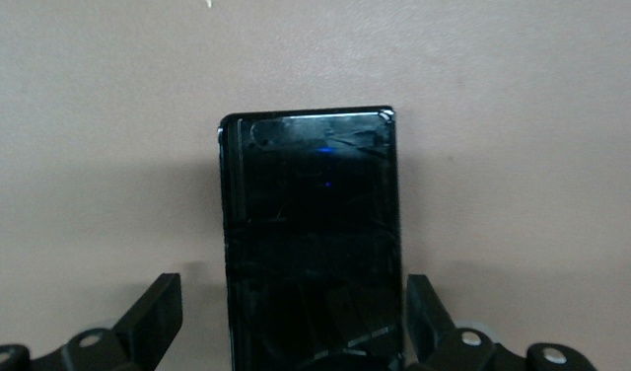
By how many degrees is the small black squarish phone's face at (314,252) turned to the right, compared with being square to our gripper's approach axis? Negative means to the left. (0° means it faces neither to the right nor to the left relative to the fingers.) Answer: 0
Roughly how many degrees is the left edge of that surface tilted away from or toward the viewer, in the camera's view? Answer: Away by 1 degree
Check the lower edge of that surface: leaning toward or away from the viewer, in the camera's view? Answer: Away
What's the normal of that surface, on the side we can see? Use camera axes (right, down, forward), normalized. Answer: x=-0.01, y=0.16, z=-0.99
